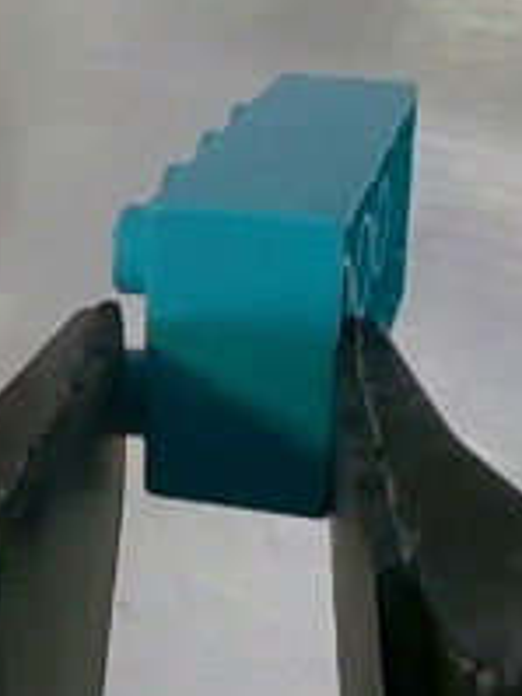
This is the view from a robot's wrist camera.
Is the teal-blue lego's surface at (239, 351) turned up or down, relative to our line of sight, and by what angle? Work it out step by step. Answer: Normal (right, down, forward): [-0.18, 0.36, -0.92]
Result: Down by 22°
